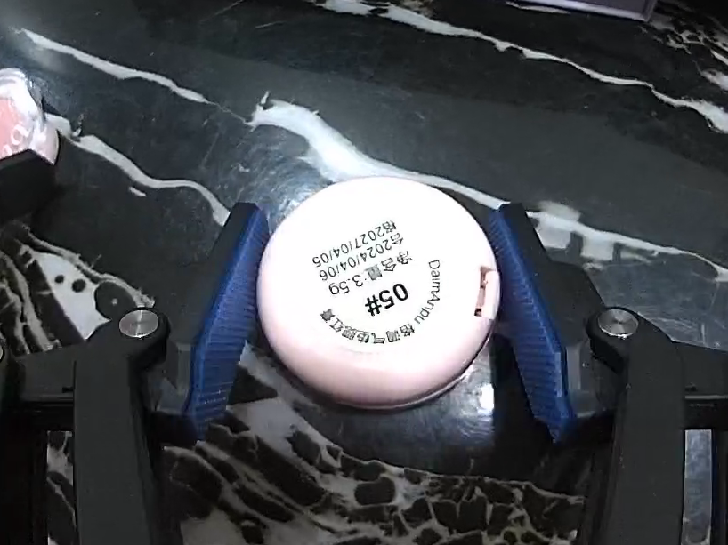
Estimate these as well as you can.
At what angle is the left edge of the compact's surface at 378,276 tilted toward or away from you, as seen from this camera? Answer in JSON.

{"direction": "away", "degrees": 6}

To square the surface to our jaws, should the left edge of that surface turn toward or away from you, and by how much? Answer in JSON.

{"turn": "toward", "degrees": 6}

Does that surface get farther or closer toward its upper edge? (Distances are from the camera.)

farther

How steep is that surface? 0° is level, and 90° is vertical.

1°

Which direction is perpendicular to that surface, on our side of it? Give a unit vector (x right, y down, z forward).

(-0.12, -0.31, -0.94)

